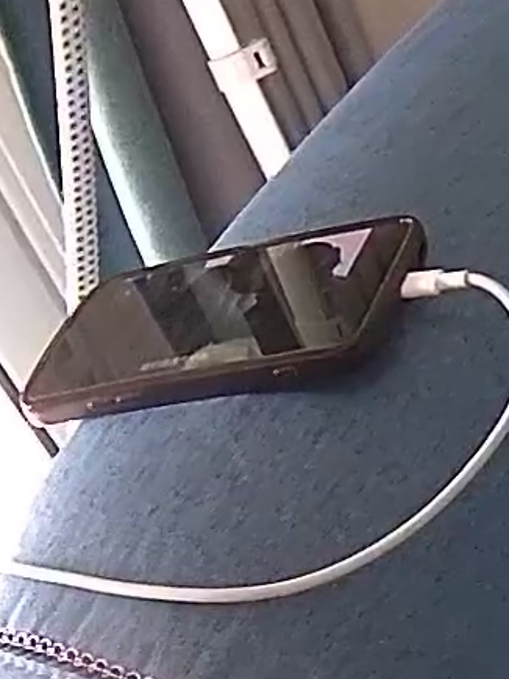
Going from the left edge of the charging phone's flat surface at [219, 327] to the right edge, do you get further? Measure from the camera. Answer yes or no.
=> No
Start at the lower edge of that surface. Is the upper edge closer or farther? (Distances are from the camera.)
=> Farther
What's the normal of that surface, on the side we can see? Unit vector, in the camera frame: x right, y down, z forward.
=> x=-0.44, y=-0.74, z=-0.51
